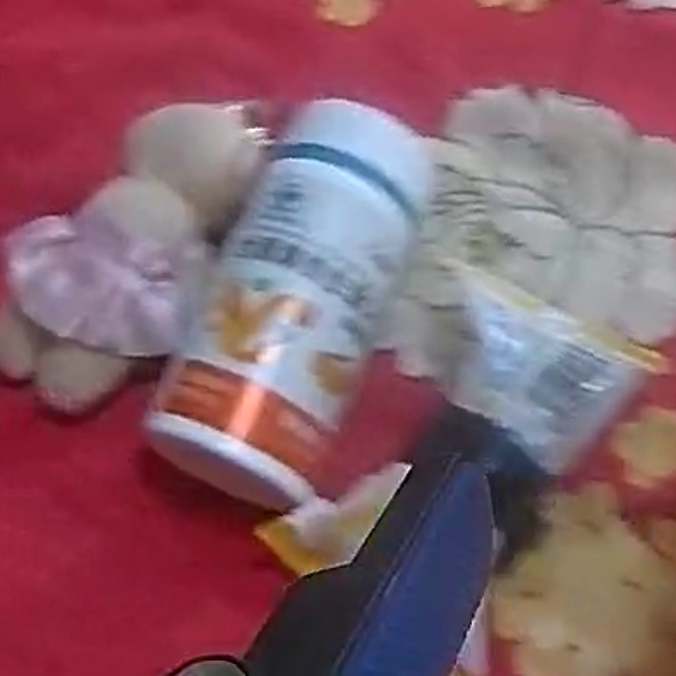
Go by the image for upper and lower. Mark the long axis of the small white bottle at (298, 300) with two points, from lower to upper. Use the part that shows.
(226, 492) and (379, 111)
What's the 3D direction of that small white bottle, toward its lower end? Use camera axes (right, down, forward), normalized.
x=-0.35, y=0.88, z=-0.33
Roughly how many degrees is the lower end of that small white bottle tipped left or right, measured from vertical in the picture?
22 degrees left.
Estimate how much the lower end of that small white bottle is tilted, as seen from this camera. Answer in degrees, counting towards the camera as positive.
21
